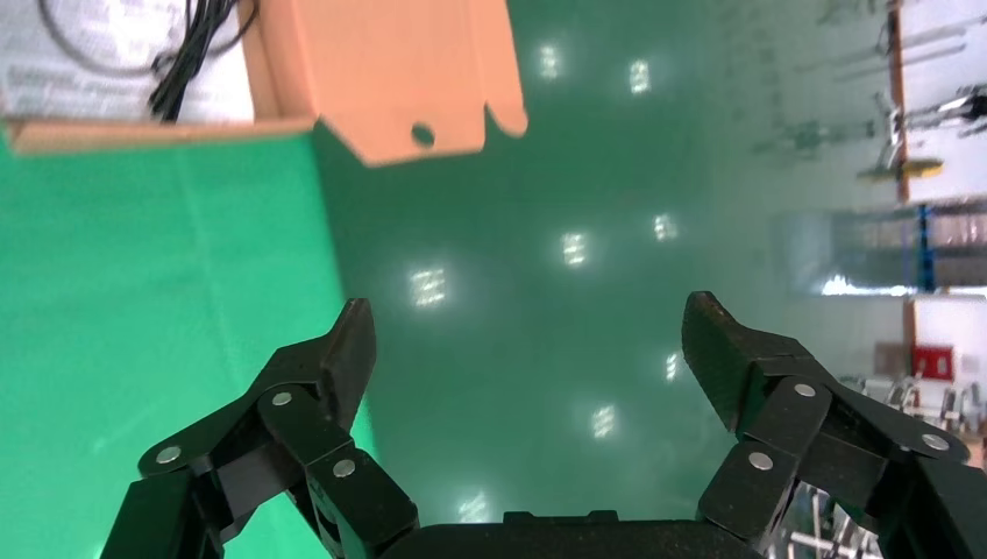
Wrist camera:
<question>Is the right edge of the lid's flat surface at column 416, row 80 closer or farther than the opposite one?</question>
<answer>farther</answer>
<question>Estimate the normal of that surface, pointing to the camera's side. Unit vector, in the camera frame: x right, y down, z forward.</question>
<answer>x=0.77, y=0.32, z=-0.55</answer>
